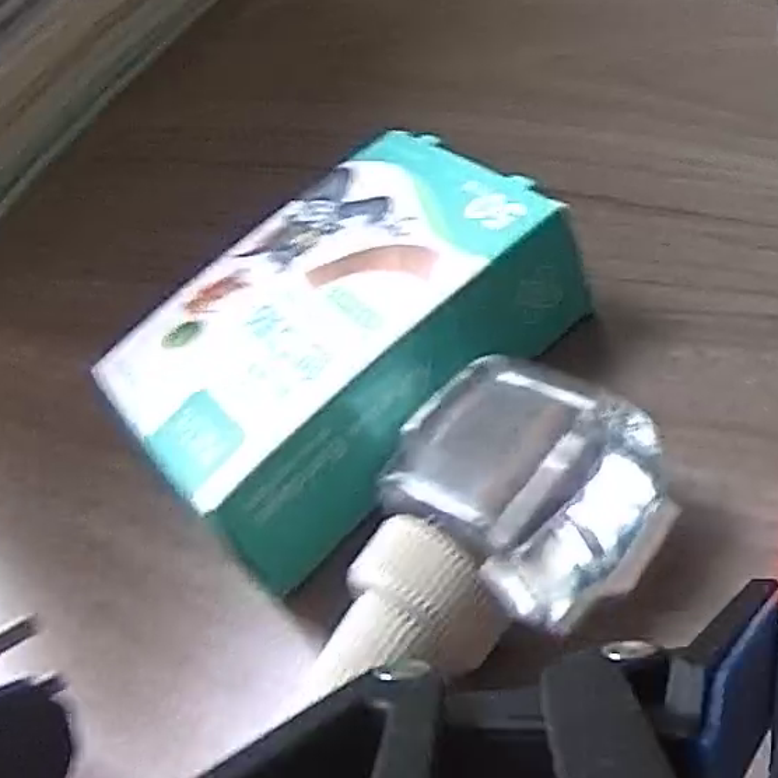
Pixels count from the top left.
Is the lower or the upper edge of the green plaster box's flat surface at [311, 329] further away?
The upper edge.
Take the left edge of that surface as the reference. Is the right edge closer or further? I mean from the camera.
Closer.
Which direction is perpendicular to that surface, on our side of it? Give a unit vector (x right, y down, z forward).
(-0.37, -0.67, -0.64)
